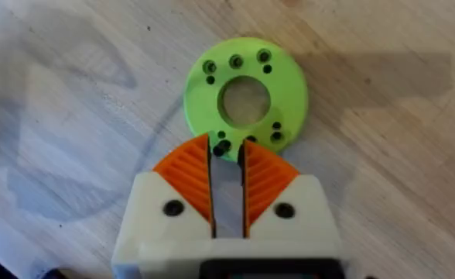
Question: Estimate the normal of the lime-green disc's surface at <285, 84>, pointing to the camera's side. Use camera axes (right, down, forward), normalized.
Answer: x=-0.12, y=0.23, z=-0.96

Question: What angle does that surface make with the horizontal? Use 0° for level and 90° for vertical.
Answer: 1 degree

